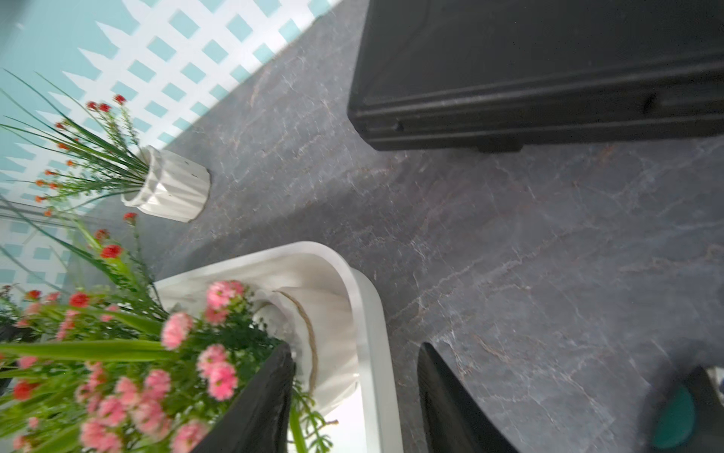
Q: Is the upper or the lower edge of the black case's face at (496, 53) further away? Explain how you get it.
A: Normal (right, down, forward): (-0.46, -0.20, -0.87)
Result: upper
